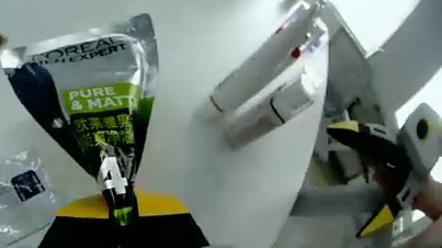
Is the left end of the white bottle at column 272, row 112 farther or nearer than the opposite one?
Farther
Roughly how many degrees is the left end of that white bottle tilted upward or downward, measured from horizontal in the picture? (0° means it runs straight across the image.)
Down by 33°
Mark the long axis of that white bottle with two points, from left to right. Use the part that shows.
column 226, row 139 and column 314, row 83
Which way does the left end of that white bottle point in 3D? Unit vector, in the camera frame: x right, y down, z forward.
[-0.68, 0.41, 0.60]
